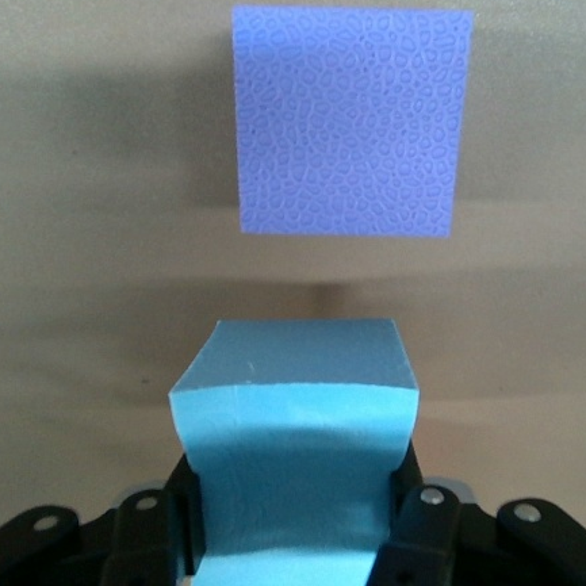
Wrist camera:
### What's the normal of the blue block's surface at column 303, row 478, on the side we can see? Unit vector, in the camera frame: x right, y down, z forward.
(-0.04, 0.26, -0.96)

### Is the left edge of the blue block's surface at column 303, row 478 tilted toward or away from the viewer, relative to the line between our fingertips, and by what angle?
Toward by 2 degrees

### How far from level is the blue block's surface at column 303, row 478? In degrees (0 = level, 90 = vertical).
11 degrees

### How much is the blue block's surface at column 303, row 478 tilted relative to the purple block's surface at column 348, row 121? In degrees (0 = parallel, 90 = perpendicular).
10 degrees

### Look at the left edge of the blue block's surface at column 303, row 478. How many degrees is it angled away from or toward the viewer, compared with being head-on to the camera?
Away by 1 degree

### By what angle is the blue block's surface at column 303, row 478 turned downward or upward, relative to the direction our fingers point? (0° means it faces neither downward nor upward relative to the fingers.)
Down by 5 degrees

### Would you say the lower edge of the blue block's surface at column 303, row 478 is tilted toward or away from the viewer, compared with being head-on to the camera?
Away

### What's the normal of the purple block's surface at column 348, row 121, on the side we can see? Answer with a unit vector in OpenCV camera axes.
(-0.08, 0.42, -0.90)

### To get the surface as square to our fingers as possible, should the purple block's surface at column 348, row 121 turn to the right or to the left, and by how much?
Turn it right by 1 degree

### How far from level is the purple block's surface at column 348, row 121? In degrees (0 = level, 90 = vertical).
1 degree

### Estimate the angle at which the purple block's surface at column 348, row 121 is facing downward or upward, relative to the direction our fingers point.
Down by 15 degrees

